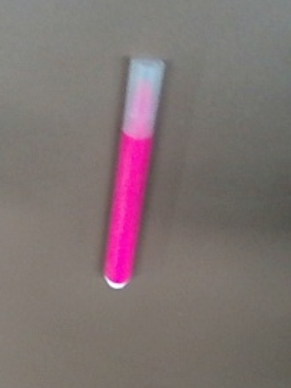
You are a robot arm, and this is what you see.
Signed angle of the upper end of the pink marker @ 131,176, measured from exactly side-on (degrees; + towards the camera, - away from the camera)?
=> 28
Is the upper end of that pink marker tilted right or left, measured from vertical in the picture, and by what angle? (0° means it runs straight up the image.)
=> right by 7 deg
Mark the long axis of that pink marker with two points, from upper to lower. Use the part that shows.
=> 145,58 and 116,288
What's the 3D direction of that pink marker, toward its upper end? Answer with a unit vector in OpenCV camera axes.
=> (0.12, -0.87, -0.47)
